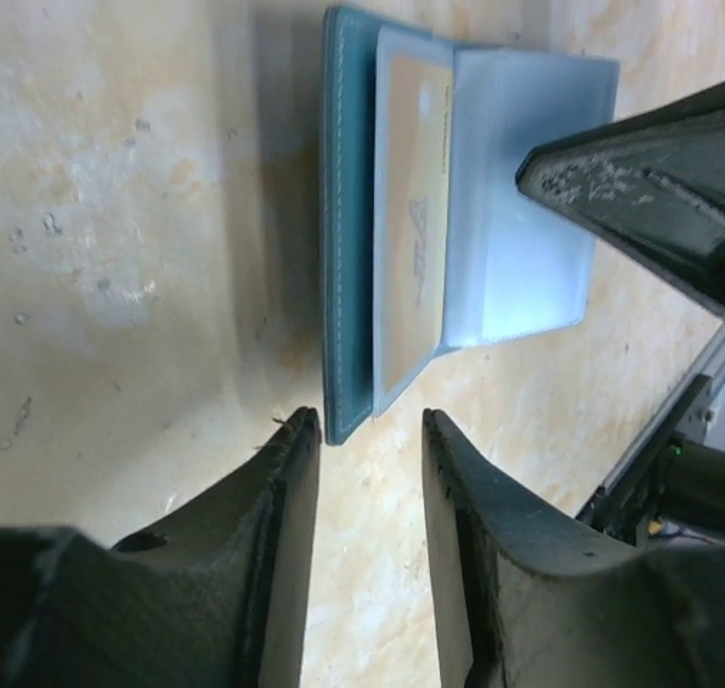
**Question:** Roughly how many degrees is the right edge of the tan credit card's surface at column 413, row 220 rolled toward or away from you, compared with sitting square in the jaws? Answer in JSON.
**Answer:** {"direction": "away", "degrees": 65}

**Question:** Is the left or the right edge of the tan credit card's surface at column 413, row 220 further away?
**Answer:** Right

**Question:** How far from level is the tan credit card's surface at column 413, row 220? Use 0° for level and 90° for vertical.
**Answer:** 19°

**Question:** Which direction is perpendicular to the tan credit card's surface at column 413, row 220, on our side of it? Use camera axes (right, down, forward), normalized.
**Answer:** x=0.90, y=0.13, z=-0.41

